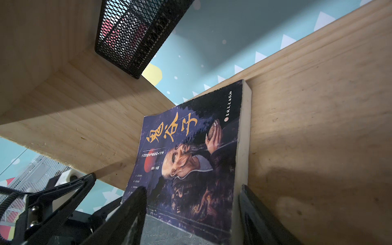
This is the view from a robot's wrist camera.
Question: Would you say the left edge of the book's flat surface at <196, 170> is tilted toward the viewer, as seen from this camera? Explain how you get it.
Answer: Normal (right, down, forward): (-0.65, -0.47, -0.59)
Result: No.

